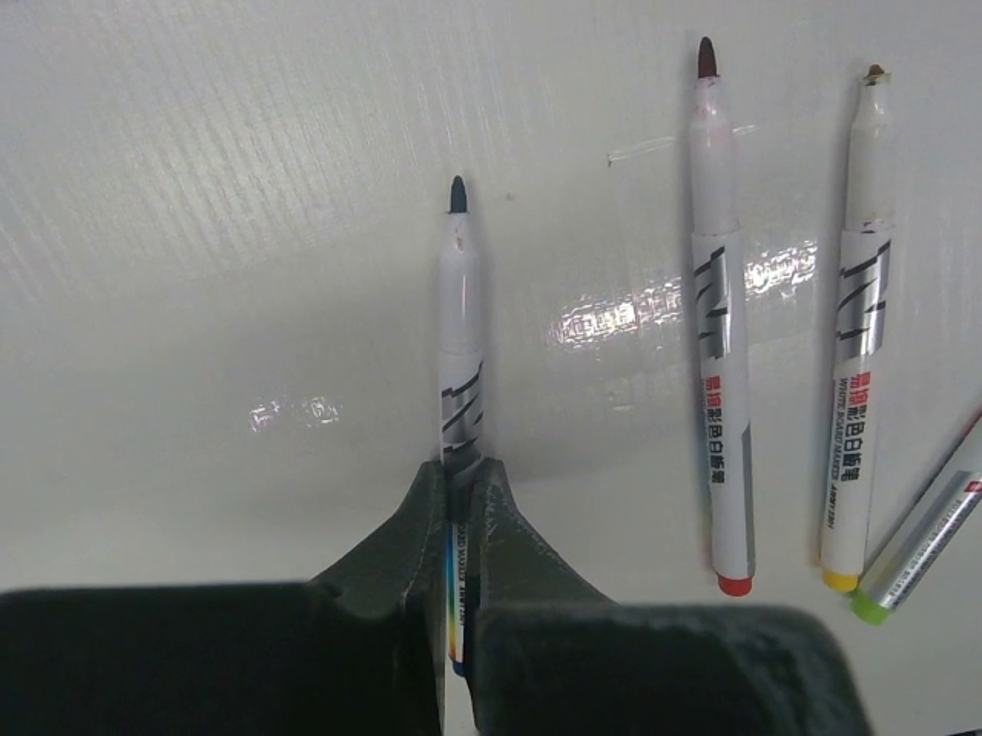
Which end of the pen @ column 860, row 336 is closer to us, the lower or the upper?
upper
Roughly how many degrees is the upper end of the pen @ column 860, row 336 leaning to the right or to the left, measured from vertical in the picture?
right by 4 degrees
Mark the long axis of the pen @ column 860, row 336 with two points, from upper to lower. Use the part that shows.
column 880, row 64 and column 839, row 590
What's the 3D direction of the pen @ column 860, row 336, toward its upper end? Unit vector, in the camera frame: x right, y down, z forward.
x=-0.18, y=-0.91, z=-0.39
